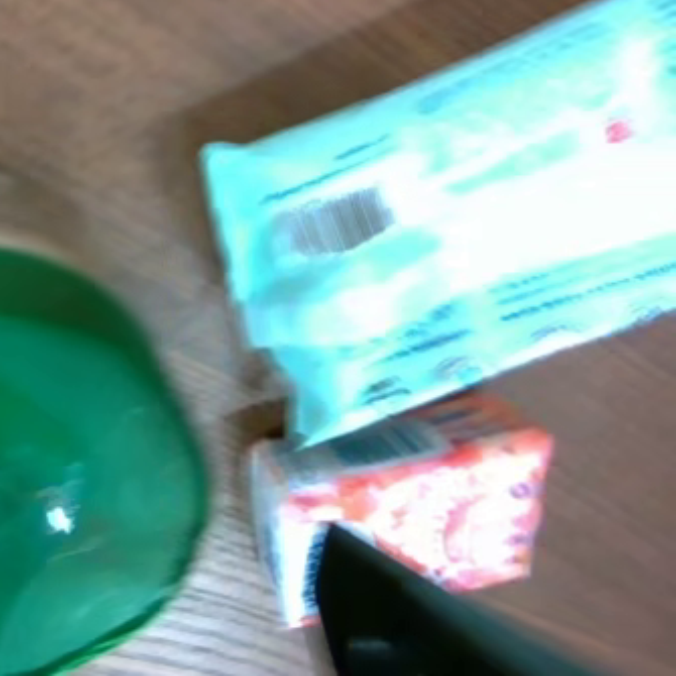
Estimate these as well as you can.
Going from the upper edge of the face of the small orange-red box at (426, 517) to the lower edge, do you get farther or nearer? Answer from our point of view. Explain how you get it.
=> Normal (right, down, forward): [0.46, 0.43, -0.78]
Result: farther
